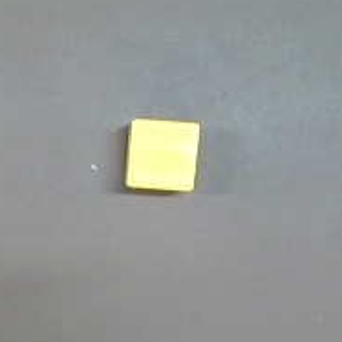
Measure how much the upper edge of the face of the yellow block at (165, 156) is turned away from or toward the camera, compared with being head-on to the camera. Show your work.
Normal (right, down, forward): [0.06, 0.00, -1.00]
Result: 1 deg away from the camera.

